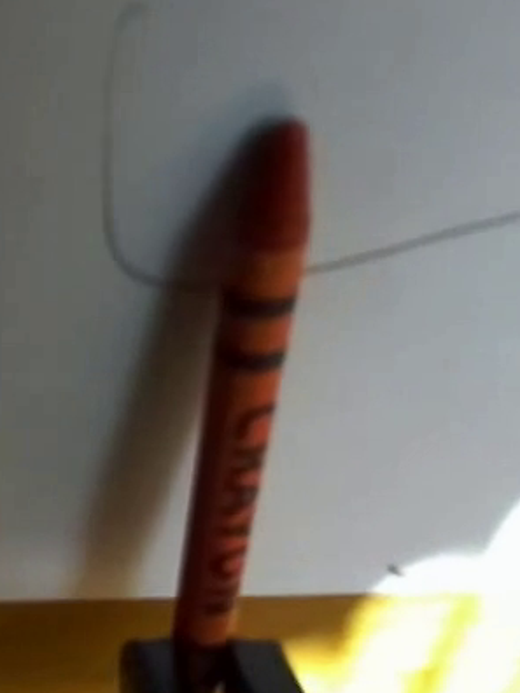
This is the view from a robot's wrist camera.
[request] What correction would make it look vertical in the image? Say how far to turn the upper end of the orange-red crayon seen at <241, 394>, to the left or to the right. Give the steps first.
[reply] Ends: upper <289, 120>; lower <197, 650>
Result: turn it left by 10°
